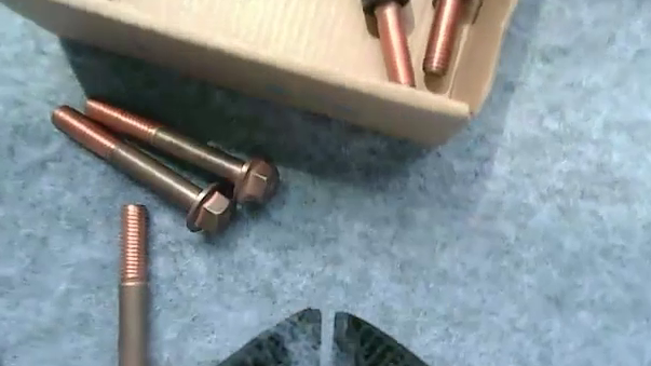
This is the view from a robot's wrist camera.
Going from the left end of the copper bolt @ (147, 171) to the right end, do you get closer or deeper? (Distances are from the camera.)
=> Closer.
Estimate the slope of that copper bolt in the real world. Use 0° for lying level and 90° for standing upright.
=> 9°.
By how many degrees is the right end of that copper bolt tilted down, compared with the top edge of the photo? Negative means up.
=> 32
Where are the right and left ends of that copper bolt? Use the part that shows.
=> (228, 223) and (53, 111)
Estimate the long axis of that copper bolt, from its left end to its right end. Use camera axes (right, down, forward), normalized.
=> (0.83, 0.49, -0.26)
